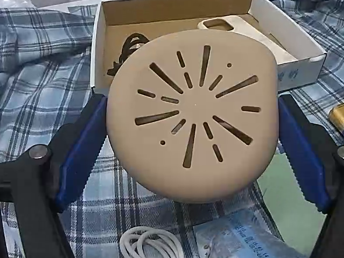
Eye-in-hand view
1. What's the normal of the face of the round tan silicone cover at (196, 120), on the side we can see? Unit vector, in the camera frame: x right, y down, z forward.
(-0.08, -0.28, -0.96)
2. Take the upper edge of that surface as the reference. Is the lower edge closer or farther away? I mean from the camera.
Closer
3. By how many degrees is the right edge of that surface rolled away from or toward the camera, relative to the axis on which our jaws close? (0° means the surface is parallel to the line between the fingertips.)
Toward the camera by 1 degree
